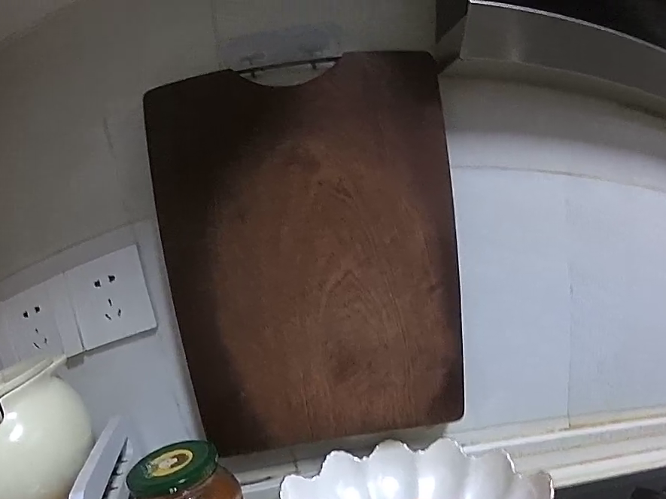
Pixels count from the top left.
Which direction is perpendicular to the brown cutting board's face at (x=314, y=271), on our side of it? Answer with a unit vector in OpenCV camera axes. [0.07, 0.02, -1.00]
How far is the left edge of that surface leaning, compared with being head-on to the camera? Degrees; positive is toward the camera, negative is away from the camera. 2
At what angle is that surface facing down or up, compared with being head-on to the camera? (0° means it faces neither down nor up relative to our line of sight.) 4 degrees down
